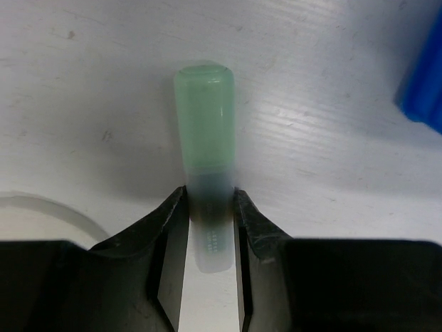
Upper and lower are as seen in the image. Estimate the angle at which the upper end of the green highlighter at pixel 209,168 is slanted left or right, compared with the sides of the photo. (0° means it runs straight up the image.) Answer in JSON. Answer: {"direction": "left", "degrees": 4}
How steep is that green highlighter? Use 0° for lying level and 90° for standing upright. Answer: 1°.
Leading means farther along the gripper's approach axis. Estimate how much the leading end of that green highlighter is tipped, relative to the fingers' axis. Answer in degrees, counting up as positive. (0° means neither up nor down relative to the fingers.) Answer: 70
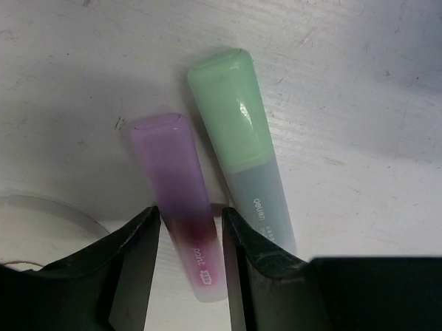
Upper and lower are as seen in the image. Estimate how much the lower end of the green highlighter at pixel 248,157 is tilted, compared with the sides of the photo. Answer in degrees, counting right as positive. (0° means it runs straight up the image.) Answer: 18
